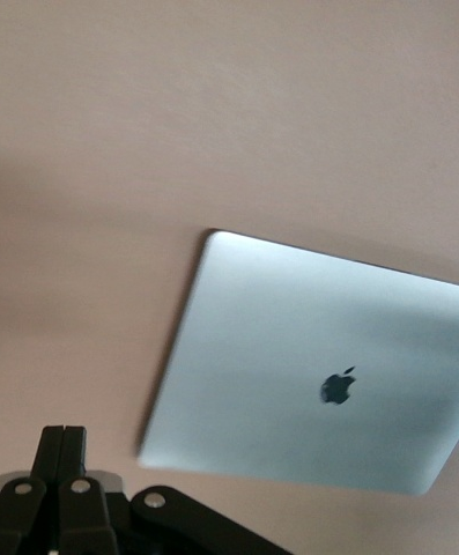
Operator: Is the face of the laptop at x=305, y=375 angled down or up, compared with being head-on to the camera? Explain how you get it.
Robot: Normal (right, down, forward): (0.39, 0.31, -0.86)
Result: Down
